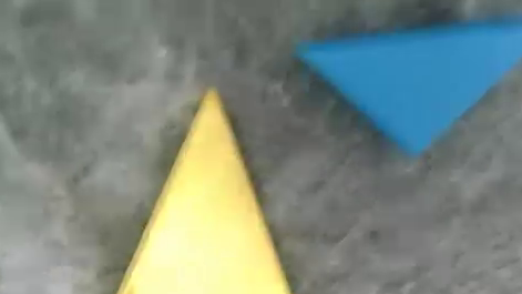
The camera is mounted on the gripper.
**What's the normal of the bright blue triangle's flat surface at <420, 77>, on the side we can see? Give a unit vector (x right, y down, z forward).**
(0.21, 0.42, -0.89)

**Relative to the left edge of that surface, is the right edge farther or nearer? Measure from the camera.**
Farther

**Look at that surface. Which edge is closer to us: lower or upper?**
The upper edge

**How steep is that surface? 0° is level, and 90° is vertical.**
2 degrees

